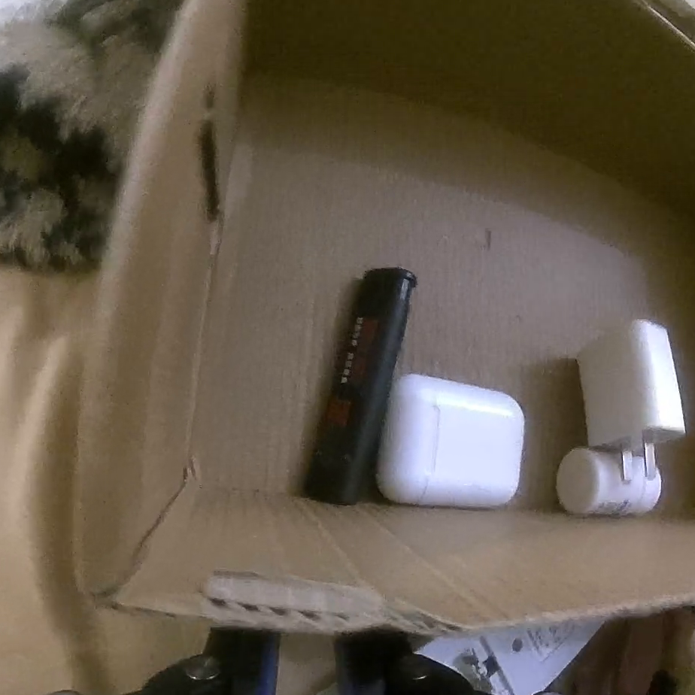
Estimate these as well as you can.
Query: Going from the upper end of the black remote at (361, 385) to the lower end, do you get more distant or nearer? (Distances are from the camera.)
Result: nearer
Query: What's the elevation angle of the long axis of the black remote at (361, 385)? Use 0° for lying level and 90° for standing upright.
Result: 16°
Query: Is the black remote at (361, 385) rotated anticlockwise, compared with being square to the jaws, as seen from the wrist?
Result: no
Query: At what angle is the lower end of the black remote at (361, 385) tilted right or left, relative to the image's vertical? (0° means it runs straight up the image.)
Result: 12° left
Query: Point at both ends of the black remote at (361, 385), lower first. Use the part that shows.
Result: (334, 505) and (387, 265)
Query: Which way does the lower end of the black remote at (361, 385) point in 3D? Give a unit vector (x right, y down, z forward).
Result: x=-0.21, y=0.94, z=-0.26
